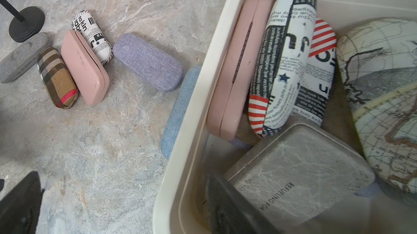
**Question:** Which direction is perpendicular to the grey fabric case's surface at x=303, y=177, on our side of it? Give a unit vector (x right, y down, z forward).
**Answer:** (-0.06, 0.44, -0.89)

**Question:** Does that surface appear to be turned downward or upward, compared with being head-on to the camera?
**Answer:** Down.

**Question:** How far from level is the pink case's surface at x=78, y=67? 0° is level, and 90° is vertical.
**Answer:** 40°.

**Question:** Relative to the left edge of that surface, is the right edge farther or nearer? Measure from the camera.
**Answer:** Nearer.

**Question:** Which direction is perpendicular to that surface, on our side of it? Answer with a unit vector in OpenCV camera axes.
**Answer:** (-0.44, 0.21, -0.88)

